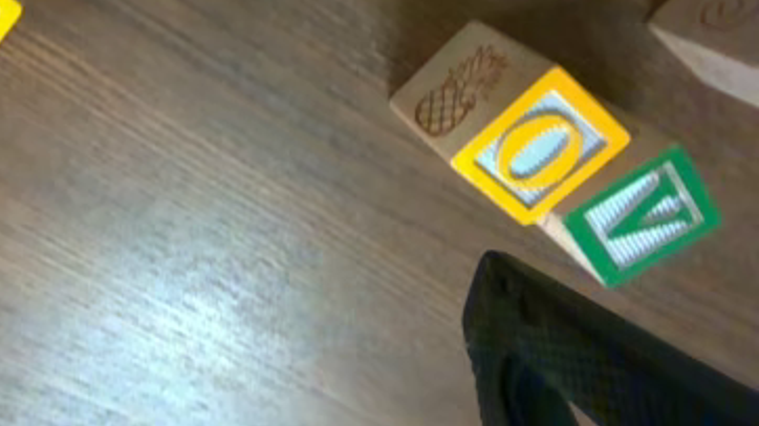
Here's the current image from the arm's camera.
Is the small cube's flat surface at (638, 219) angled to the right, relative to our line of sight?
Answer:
Yes.
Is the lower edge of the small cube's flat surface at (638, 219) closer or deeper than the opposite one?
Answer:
Deeper.
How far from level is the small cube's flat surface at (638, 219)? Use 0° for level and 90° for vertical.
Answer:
1 degree.
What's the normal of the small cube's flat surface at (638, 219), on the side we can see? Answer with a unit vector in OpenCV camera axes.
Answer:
[0.38, 0.57, -0.73]
